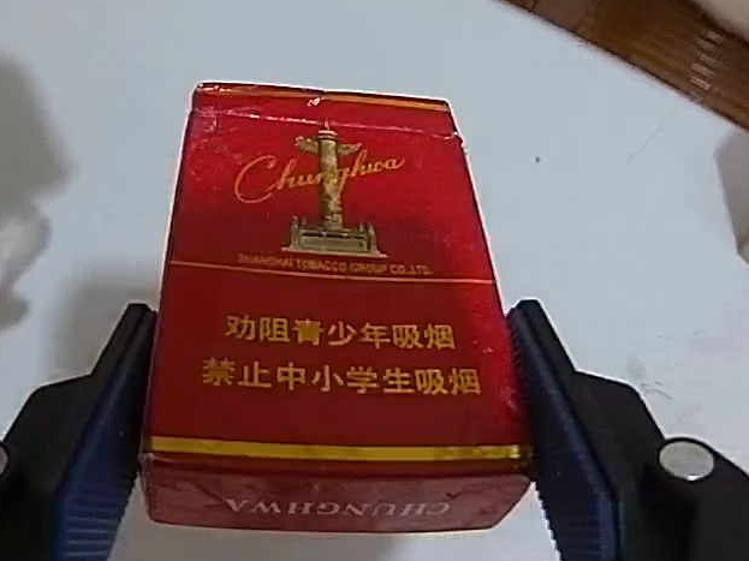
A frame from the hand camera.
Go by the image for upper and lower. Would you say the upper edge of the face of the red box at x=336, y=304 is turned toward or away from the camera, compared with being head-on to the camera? away
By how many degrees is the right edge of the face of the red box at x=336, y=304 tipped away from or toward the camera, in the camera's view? away by 9°
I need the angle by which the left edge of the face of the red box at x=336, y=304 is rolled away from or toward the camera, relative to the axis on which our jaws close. toward by 7°
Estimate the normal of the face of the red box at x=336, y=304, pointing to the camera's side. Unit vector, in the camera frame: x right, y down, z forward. x=0.16, y=-0.64, z=-0.75
